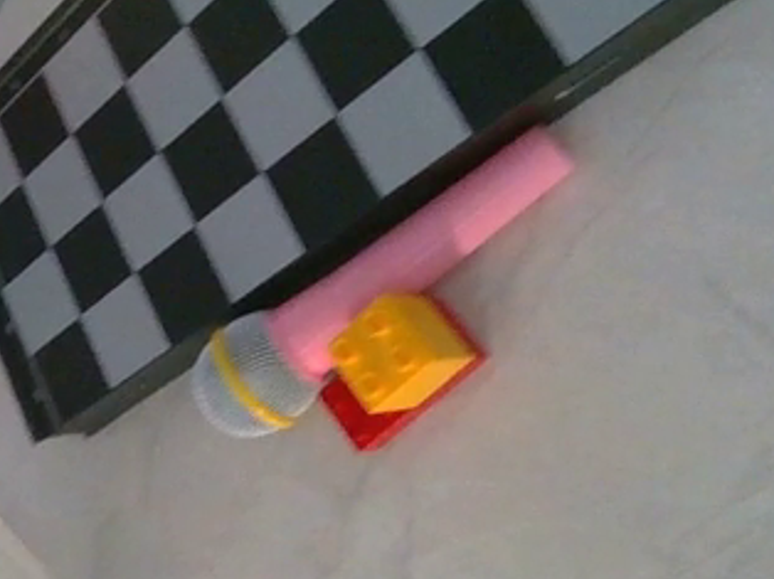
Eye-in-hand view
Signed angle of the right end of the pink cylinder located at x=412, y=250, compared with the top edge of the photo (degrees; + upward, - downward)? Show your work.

Ends: right x=562, y=150; left x=273, y=342
Result: 34

